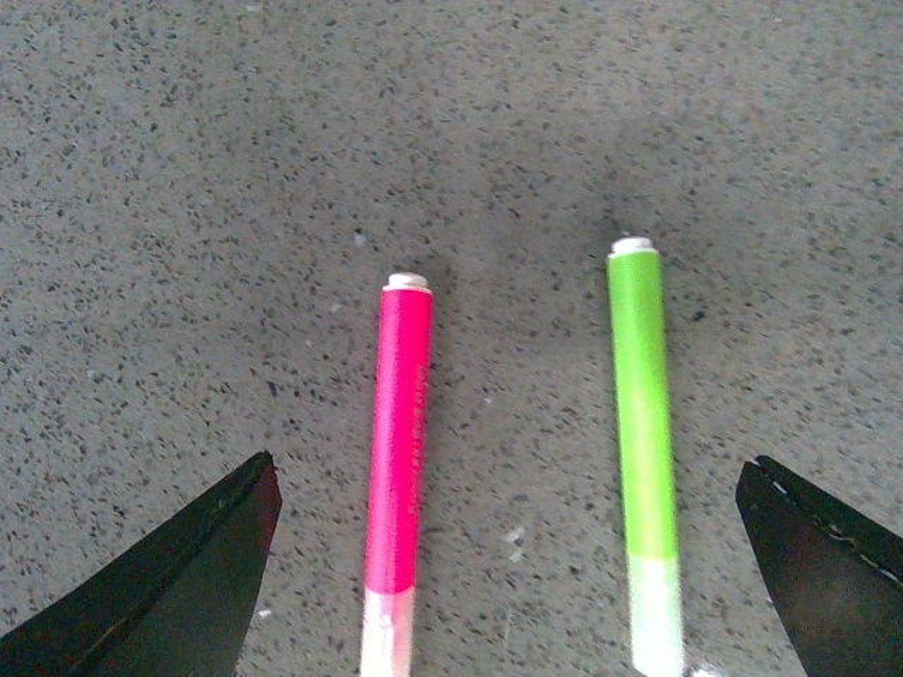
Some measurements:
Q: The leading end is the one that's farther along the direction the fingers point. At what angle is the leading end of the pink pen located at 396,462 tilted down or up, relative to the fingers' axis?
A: 56° up
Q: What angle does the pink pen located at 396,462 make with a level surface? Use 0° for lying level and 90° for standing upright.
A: 1°
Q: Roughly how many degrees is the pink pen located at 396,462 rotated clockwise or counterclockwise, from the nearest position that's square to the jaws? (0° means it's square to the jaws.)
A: 3° clockwise
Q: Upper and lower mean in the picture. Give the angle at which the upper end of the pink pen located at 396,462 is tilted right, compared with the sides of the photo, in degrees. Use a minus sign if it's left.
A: 4
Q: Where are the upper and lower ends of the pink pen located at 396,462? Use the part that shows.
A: 408,274 and 383,676
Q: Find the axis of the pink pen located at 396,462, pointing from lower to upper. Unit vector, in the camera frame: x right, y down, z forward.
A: (0.06, -0.99, 0.08)
